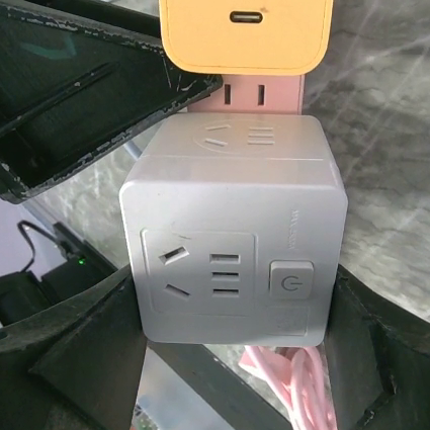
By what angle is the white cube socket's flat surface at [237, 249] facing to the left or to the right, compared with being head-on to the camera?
Left by 4 degrees.
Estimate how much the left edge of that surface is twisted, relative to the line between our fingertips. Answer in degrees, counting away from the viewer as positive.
1
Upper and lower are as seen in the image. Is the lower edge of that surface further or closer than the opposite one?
Further.
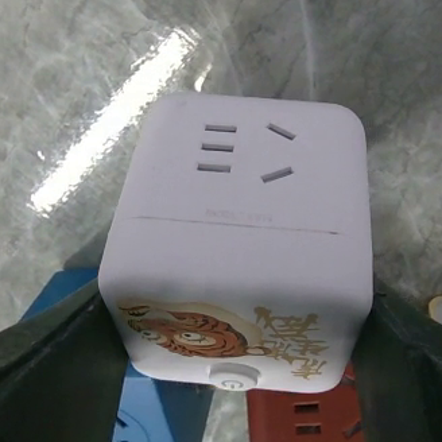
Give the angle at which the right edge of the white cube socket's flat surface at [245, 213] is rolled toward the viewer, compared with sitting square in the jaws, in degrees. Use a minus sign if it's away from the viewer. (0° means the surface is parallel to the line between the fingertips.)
-2
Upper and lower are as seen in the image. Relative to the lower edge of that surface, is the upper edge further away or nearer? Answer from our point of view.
Further away.
